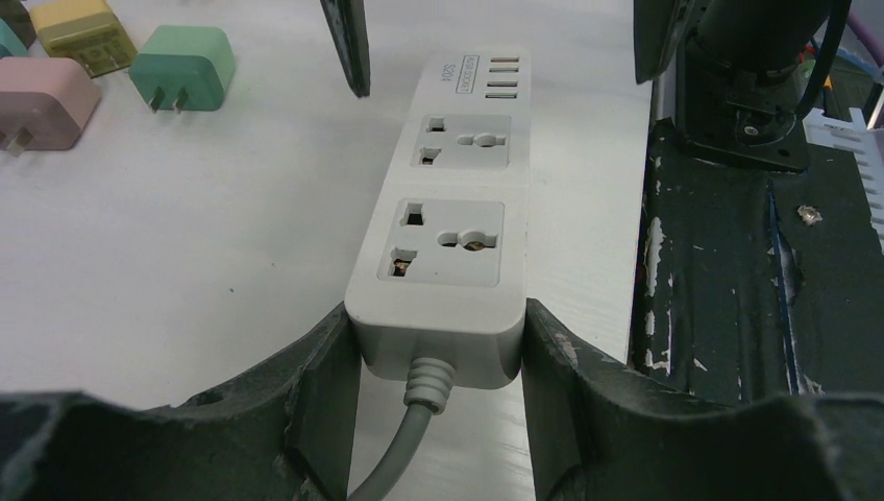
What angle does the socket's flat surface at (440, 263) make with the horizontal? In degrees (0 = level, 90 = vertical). 10 degrees
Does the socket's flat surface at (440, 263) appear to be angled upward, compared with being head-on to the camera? yep
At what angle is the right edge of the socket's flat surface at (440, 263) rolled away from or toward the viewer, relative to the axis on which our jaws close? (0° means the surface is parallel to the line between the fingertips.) toward by 4 degrees
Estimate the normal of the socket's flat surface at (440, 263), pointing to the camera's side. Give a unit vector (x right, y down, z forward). [-0.08, -0.65, -0.75]
